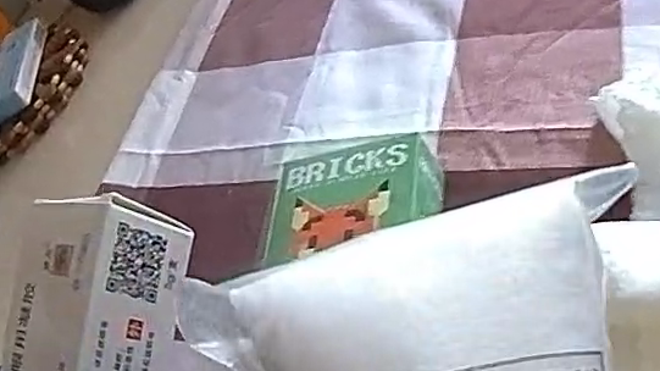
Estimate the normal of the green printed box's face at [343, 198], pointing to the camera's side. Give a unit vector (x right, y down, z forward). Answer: (-0.42, -0.62, -0.67)
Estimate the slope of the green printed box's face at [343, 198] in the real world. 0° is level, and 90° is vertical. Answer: 3 degrees
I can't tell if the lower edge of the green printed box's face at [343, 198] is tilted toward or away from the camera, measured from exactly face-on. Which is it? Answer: Toward
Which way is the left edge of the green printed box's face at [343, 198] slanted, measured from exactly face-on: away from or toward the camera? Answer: Away
